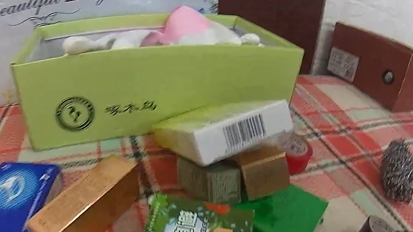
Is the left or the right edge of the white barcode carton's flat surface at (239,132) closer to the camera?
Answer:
left
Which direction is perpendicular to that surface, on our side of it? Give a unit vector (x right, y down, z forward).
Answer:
x=0.36, y=-0.04, z=-0.93
